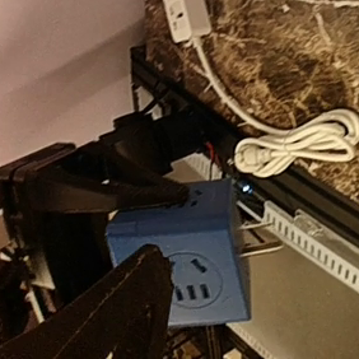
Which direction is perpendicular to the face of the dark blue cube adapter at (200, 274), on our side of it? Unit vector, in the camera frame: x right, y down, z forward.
(-0.20, 0.31, -0.93)
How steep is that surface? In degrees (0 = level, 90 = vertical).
49°
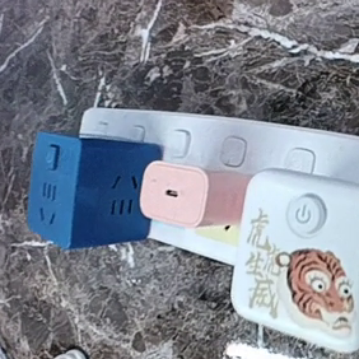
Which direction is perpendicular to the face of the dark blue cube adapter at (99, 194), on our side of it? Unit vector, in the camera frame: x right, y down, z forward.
(0.70, 0.19, -0.69)
